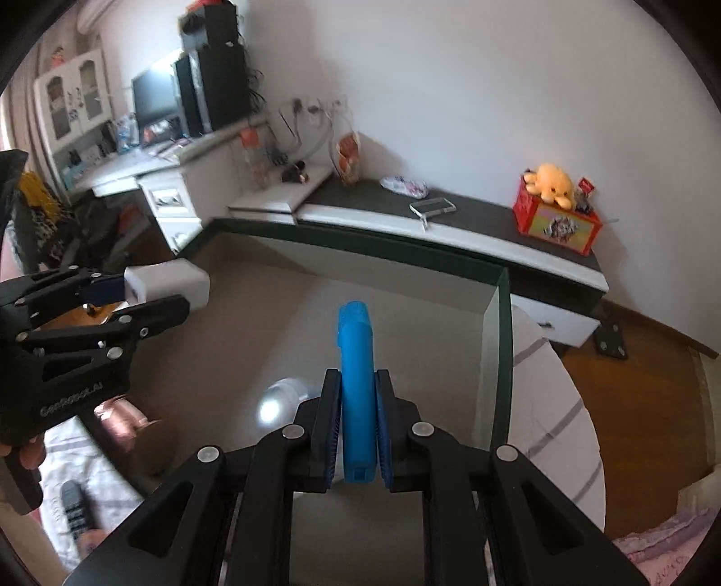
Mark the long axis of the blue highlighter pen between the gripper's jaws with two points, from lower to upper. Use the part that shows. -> (363,483) and (353,301)
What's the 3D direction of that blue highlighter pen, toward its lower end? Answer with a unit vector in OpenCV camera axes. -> [0.05, 0.66, -0.75]
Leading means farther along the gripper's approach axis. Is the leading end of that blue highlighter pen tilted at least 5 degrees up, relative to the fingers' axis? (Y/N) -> Y
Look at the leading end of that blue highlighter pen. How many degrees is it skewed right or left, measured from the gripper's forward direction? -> Left by 3 degrees
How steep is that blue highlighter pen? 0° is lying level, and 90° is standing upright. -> 6 degrees
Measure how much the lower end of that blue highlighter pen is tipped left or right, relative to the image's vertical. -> Right by 3 degrees
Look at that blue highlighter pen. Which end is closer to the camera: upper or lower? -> Lower
